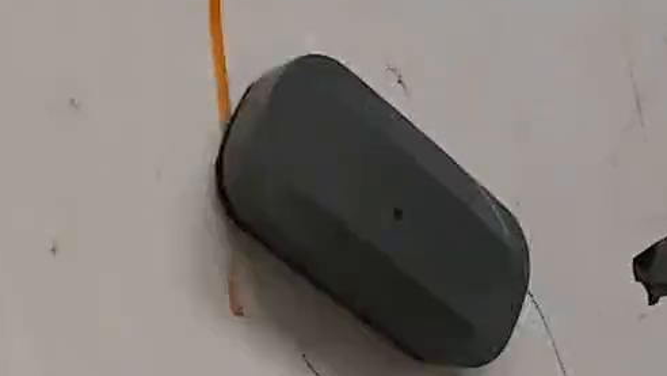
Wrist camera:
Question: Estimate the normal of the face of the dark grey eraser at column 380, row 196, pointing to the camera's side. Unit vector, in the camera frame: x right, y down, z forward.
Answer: x=0.68, y=-0.16, z=-0.72

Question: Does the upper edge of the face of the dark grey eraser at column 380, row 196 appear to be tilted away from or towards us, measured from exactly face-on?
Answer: away from us

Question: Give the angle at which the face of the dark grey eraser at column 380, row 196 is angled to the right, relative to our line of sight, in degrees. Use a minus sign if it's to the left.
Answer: 45

